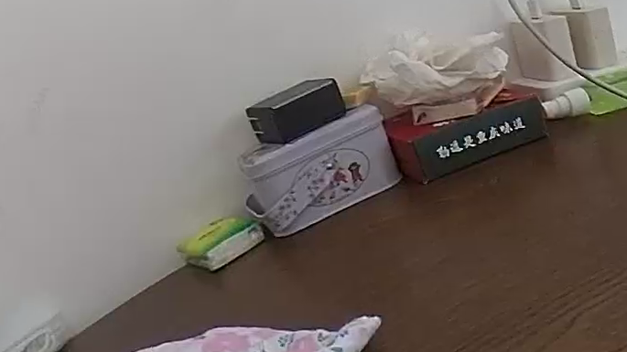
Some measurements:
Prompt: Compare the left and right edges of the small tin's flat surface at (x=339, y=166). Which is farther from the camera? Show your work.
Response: Normal (right, down, forward): x=0.26, y=0.08, z=-0.96
Result: right

